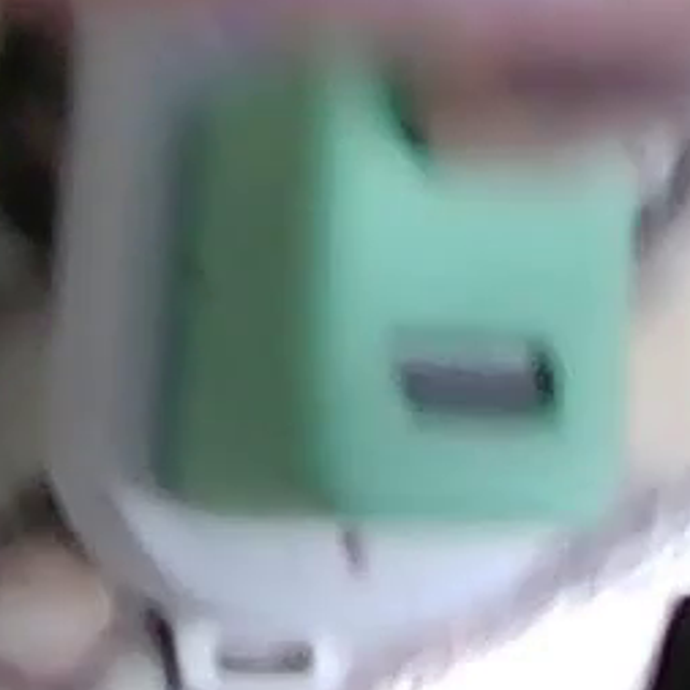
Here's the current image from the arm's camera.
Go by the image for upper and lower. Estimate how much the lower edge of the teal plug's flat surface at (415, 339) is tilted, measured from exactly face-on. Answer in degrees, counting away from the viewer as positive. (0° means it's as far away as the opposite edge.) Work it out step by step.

Normal (right, down, forward): x=0.34, y=-0.02, z=-0.94
Result: -2

